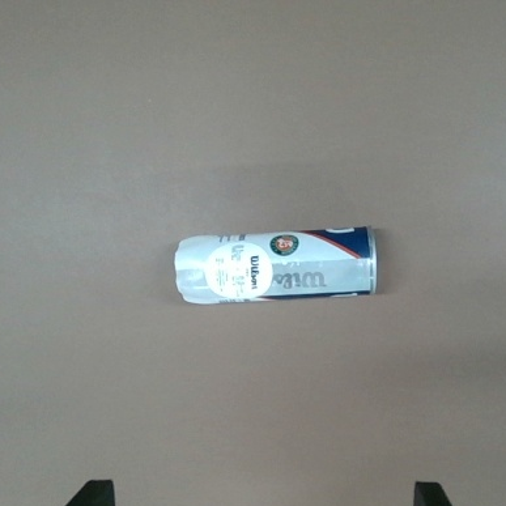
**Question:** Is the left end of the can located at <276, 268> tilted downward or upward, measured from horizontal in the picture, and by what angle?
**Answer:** Downward by 3°.

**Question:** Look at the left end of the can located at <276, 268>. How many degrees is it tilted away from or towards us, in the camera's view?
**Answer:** Away from us by 6°.

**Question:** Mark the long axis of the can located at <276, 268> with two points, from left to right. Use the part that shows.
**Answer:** <176, 274> and <376, 262>

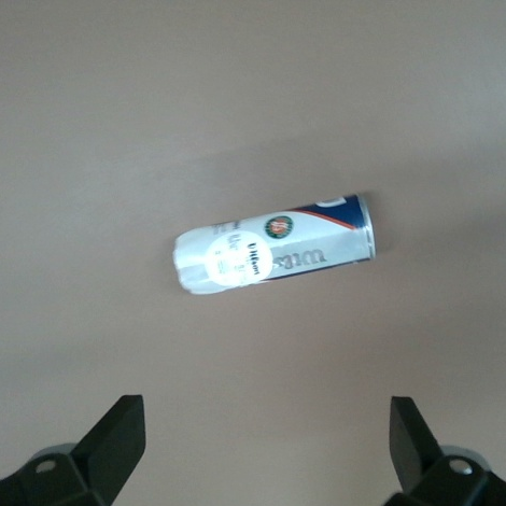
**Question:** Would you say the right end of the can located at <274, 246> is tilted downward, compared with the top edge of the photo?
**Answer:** No.

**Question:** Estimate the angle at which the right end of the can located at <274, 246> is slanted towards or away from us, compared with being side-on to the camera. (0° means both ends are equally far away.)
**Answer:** Towards us by 7°.

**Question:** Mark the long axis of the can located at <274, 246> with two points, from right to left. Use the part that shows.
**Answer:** <371, 223> and <176, 269>

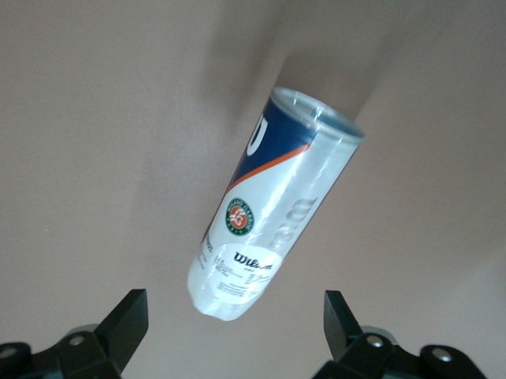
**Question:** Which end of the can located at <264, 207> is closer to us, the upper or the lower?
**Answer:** The upper end.

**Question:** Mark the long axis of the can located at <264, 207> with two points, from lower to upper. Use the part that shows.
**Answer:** <205, 314> and <323, 103>

